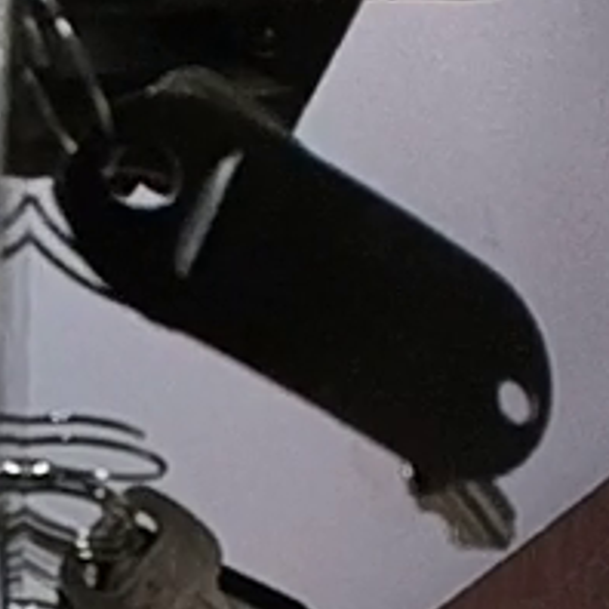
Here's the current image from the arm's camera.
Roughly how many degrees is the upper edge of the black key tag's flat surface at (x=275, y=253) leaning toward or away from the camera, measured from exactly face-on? 0°
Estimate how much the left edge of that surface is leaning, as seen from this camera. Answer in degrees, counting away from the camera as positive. -4
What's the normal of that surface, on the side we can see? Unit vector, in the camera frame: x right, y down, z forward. (0.10, 0.05, -0.99)
